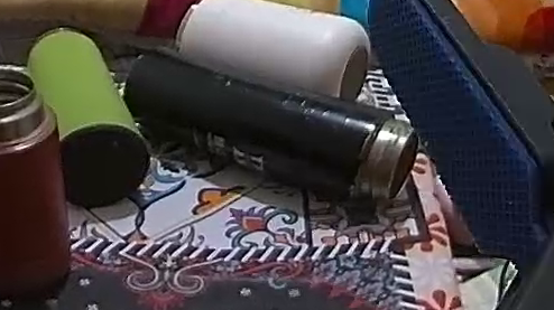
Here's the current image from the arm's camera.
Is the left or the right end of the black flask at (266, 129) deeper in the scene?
the left end

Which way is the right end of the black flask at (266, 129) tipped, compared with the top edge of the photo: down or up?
down

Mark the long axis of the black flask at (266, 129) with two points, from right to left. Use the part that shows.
(409, 176) and (125, 74)

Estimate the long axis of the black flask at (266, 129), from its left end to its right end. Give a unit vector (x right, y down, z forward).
(0.86, 0.36, -0.35)

